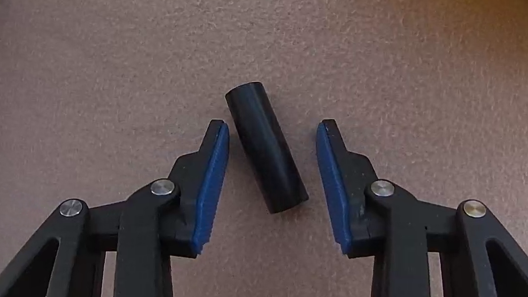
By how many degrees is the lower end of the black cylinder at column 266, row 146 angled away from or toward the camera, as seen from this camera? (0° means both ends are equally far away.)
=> 3° toward
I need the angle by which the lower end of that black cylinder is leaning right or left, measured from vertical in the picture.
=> 22° right
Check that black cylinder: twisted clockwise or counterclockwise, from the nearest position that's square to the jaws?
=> counterclockwise
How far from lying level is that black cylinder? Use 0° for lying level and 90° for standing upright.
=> 1°
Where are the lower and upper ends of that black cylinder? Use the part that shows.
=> column 291, row 207 and column 241, row 85
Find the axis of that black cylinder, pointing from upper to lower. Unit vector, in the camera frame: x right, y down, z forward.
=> [0.36, 0.93, -0.05]
